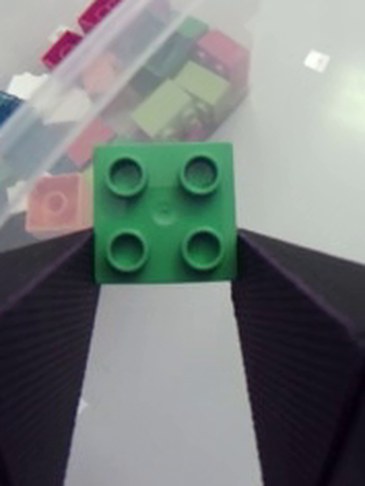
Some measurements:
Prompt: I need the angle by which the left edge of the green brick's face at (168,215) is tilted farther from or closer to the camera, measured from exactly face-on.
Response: 0 degrees

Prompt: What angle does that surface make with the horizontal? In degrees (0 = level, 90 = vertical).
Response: 13 degrees

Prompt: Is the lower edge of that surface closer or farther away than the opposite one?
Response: closer

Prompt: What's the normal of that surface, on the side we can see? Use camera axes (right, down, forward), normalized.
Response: x=0.03, y=-0.11, z=-0.99

